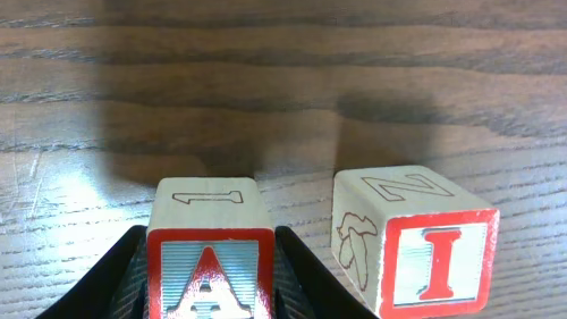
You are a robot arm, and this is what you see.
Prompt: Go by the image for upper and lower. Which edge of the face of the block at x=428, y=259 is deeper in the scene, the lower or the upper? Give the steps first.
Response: Normal (right, down, forward): x=0.26, y=0.30, z=-0.92
Result: lower

